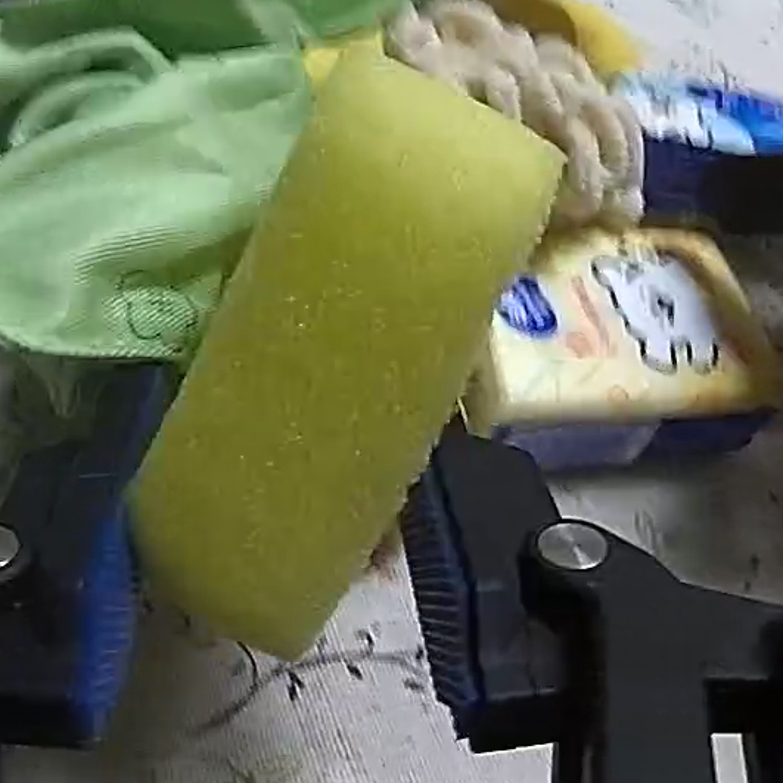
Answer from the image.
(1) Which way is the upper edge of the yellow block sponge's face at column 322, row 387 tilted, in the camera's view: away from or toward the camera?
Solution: toward the camera
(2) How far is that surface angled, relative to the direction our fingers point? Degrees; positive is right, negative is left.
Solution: -8
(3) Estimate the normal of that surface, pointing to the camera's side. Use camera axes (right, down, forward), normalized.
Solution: [0.02, 0.20, -0.98]
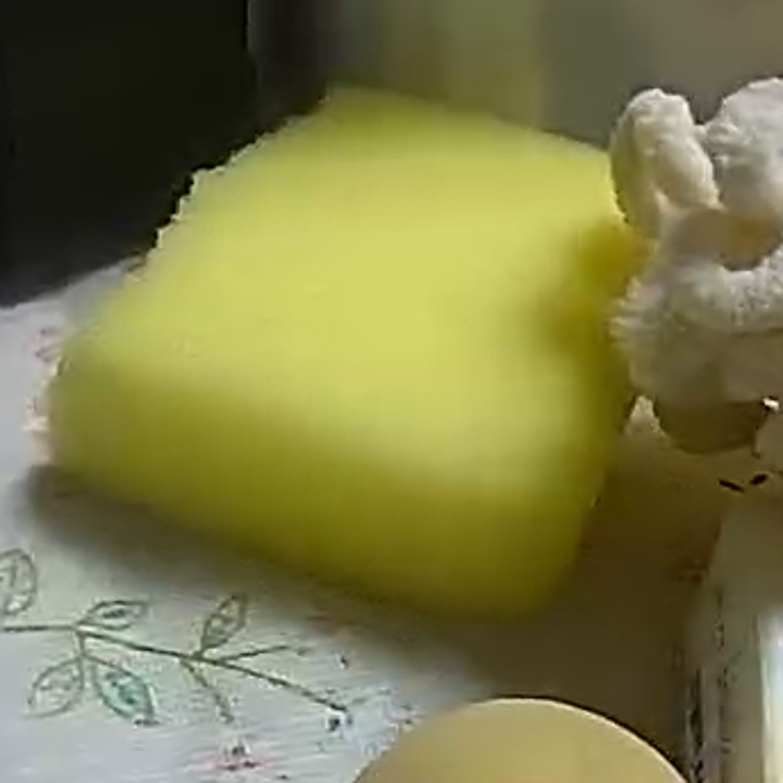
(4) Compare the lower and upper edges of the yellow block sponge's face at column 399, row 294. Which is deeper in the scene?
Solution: the upper edge
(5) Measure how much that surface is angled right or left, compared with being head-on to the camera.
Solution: right by 9 degrees
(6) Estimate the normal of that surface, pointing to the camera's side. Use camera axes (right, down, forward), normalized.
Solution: [0.10, -0.71, -0.69]
